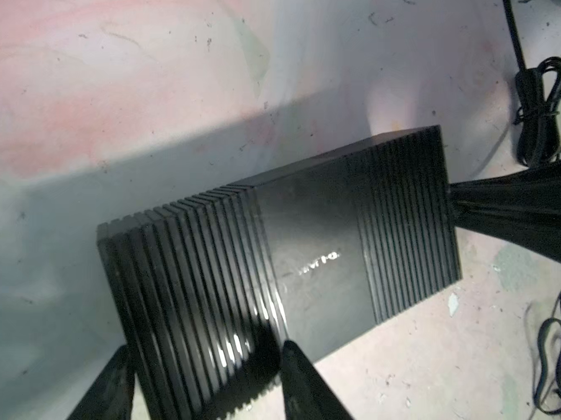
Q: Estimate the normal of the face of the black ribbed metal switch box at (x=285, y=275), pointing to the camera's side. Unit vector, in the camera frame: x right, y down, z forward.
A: x=0.54, y=0.04, z=-0.84
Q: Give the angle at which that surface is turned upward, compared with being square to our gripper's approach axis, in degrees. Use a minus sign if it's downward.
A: 28
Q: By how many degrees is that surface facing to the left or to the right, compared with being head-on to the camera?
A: right by 34°
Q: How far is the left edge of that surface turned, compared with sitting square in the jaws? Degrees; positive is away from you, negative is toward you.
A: -17
